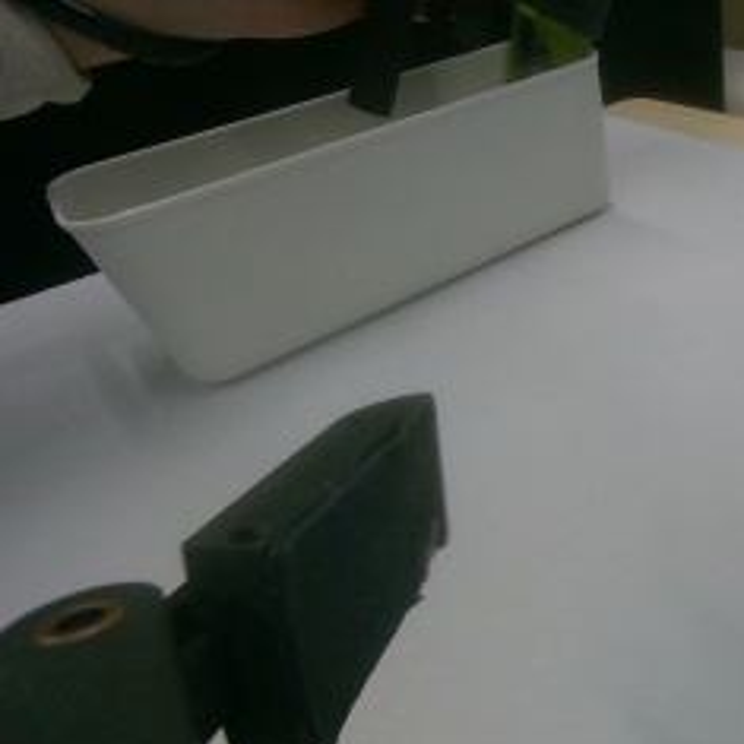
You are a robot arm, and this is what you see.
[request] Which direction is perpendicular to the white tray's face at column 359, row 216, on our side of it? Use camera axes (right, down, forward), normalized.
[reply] x=0.33, y=0.44, z=-0.84
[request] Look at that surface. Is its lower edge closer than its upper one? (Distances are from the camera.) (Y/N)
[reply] N
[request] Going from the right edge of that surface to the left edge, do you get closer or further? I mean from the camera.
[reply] closer
